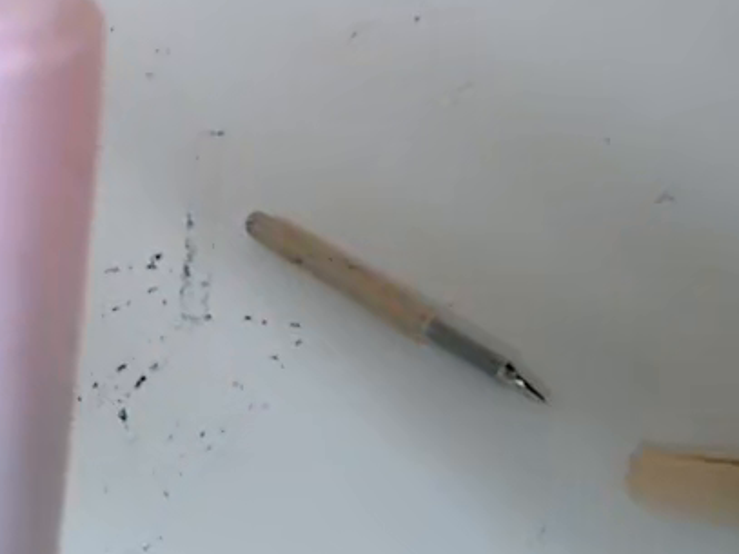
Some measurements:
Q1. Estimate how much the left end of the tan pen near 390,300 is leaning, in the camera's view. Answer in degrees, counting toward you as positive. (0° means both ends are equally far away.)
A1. -32

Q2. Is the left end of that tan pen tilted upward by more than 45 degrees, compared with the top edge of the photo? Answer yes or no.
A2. no

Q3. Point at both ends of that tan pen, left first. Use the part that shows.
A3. 248,216 and 548,394

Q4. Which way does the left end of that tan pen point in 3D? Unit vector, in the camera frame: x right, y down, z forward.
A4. (-0.74, -0.41, 0.54)

